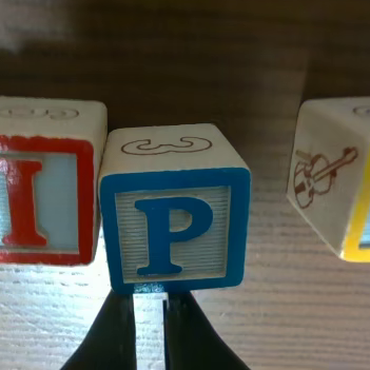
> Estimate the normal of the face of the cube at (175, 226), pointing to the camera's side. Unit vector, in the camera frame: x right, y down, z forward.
[0.15, 0.39, -0.91]
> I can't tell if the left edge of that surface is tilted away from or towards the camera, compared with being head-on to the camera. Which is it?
towards
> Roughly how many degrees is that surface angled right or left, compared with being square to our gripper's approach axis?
2° right
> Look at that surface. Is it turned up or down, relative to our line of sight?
down
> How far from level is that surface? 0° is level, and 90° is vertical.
2°
